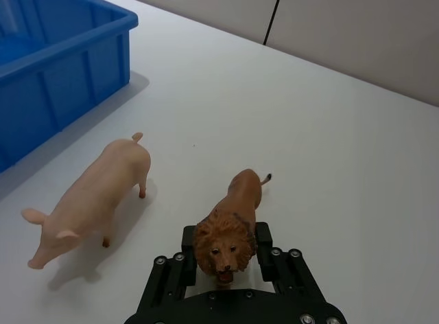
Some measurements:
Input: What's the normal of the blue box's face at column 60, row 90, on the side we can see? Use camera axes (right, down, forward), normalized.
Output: [0.90, 0.44, -0.06]
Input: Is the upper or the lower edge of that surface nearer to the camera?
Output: upper
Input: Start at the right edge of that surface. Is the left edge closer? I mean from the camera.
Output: yes
